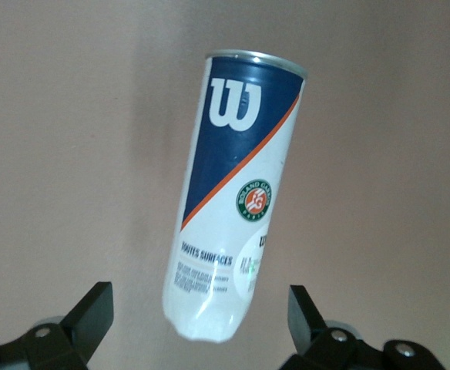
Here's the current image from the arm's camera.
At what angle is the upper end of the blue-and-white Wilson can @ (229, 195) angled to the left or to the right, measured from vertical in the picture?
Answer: to the right by 13°
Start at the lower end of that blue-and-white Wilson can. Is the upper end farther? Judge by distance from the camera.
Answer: no
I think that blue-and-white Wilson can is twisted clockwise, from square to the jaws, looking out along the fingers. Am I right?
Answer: yes
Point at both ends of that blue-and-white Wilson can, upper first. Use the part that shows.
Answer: (260, 53) and (196, 340)
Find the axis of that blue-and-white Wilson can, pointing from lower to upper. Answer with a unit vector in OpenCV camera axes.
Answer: (0.21, -0.96, -0.18)
